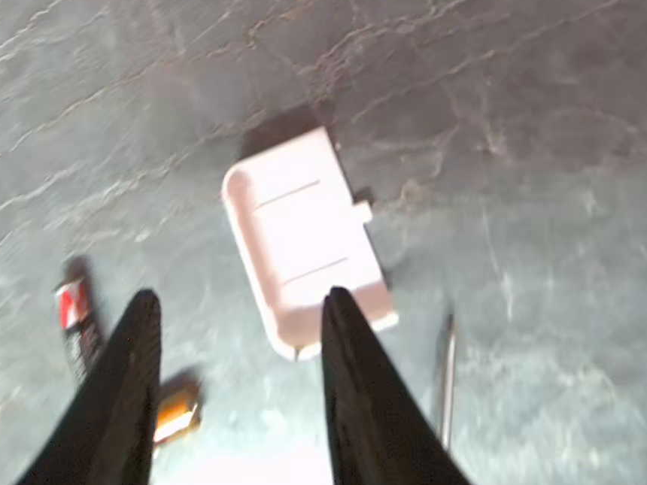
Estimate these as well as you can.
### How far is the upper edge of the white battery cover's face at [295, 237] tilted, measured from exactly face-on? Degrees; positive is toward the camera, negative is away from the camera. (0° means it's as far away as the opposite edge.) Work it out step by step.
Normal (right, down, forward): x=0.09, y=0.32, z=-0.94
Result: 18

